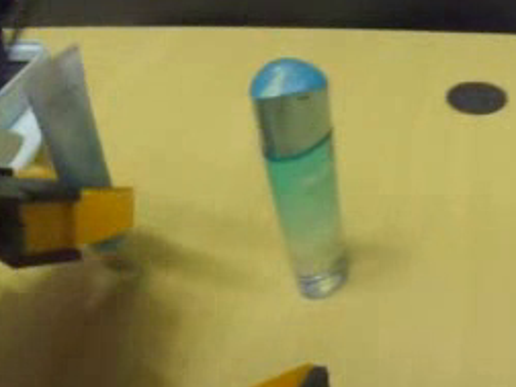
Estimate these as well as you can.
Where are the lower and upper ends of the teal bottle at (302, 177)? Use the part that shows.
(327, 296) and (284, 58)
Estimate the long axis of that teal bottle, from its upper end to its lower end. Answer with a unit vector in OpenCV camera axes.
x=0.16, y=0.74, z=0.65
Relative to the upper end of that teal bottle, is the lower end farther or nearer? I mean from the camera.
farther
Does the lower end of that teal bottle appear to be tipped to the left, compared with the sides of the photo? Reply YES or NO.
NO
